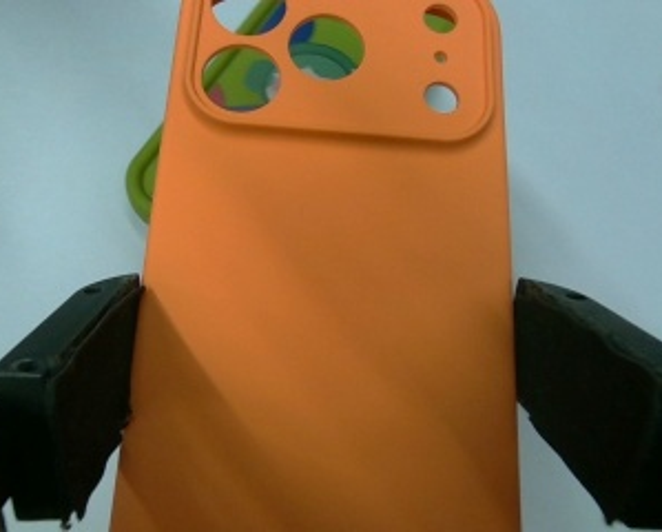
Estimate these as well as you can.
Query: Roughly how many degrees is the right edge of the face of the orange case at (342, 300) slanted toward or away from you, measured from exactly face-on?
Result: away by 8°
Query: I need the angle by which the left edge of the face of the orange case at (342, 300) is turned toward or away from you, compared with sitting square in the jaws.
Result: 0°
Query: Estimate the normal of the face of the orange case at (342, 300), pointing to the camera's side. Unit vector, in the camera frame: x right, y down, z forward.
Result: [0.11, -0.16, -0.98]
